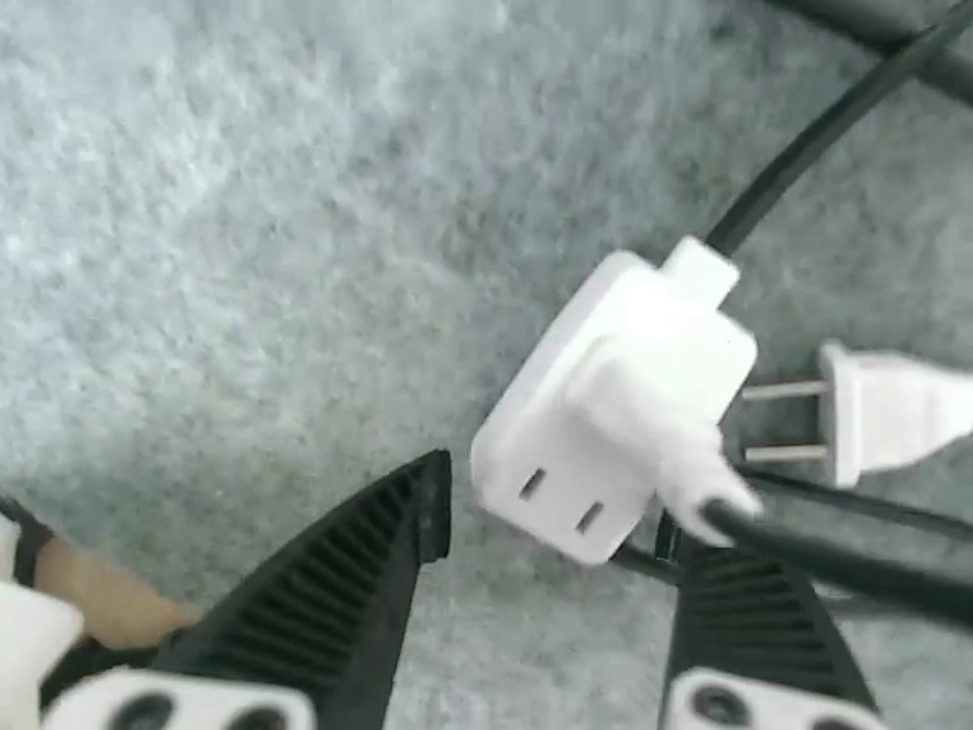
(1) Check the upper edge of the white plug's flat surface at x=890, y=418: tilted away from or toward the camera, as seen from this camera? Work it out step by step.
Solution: Normal (right, down, forward): x=-0.02, y=0.49, z=-0.87
Result: Toward.
